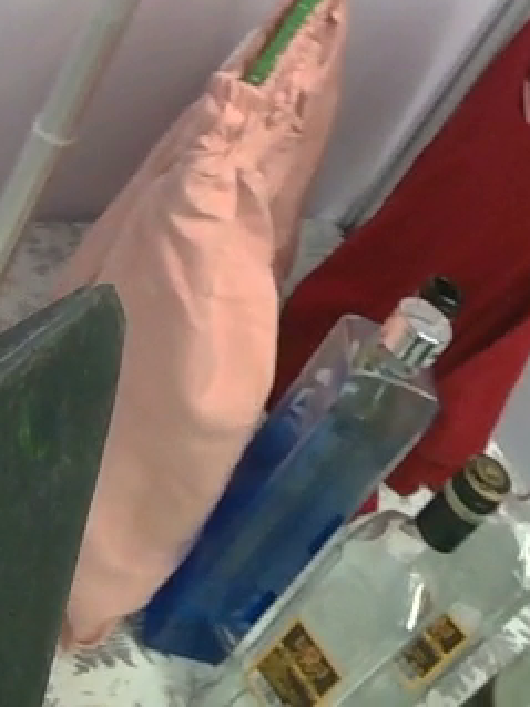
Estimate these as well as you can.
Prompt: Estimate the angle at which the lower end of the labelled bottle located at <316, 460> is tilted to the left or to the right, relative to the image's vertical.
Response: Left by 37°.

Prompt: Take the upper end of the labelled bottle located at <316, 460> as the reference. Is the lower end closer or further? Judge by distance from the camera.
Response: Further.

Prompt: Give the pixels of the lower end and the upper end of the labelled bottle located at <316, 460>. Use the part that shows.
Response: <165, 661> and <450, 282>

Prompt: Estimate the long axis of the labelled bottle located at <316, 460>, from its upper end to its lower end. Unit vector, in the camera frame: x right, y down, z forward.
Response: x=-0.48, y=0.70, z=0.53

